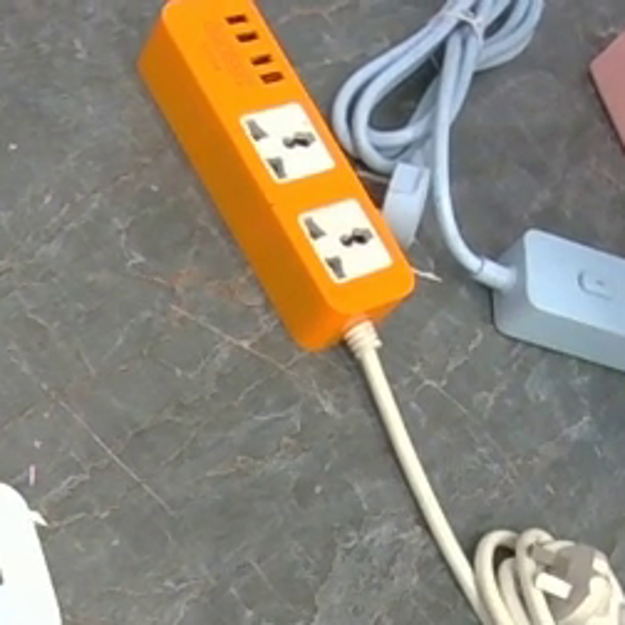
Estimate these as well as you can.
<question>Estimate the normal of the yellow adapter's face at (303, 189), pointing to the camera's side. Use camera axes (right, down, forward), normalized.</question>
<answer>[0.46, -0.49, -0.74]</answer>
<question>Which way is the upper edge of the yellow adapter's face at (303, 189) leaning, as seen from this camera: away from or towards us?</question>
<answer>away</answer>
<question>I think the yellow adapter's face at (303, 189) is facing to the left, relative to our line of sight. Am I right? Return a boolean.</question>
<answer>false</answer>
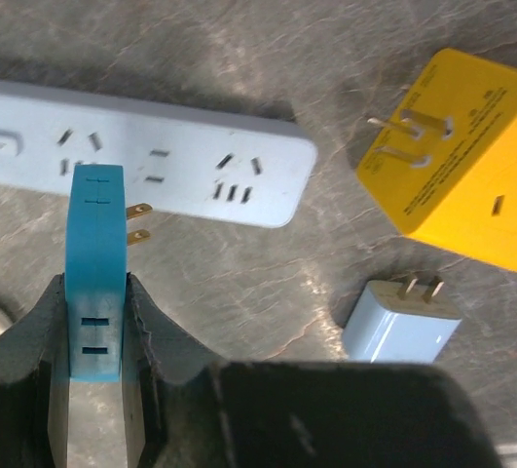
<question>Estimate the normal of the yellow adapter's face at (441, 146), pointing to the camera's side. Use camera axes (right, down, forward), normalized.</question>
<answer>[-0.88, -0.29, -0.38]</answer>
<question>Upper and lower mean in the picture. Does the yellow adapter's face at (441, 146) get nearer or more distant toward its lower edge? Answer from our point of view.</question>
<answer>nearer</answer>
